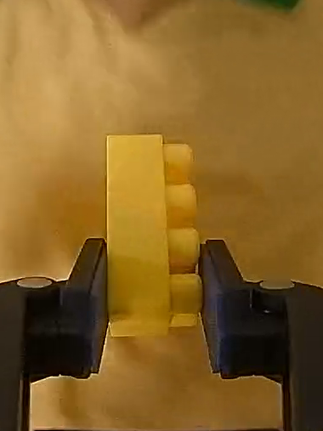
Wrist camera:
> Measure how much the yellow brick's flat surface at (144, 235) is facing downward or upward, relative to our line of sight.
upward by 20 deg
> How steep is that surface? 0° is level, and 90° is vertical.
22 deg
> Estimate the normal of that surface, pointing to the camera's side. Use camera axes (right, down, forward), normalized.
(0.01, -0.37, -0.93)
